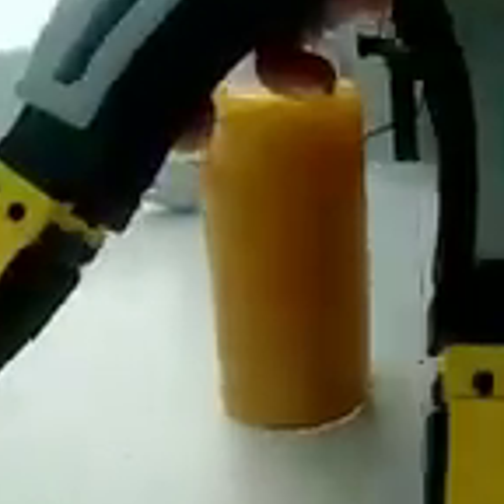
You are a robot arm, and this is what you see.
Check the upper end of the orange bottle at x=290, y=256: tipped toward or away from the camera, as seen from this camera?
toward
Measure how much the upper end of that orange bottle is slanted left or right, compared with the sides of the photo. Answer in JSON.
{"direction": "none", "degrees": 0}
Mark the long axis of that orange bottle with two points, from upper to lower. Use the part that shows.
x=286, y=84 and x=288, y=428
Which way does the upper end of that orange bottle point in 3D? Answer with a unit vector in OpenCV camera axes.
(-0.02, -0.96, -0.29)
